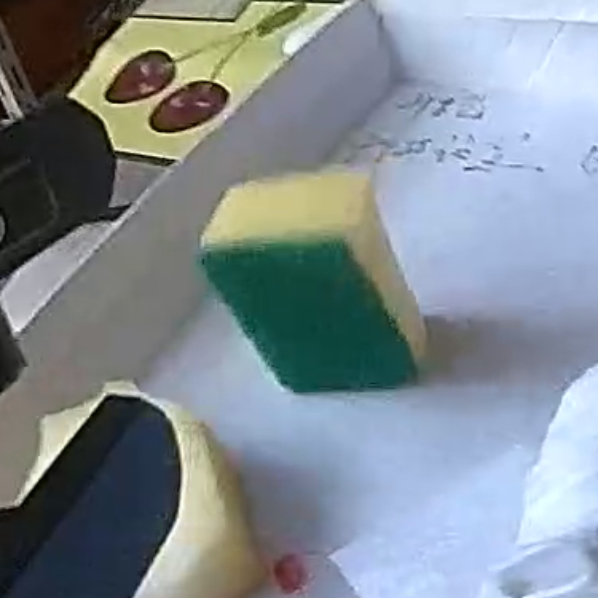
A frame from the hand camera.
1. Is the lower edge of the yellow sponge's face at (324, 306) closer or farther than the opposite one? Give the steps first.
Normal (right, down, forward): (-0.18, 0.71, -0.68)
Result: farther
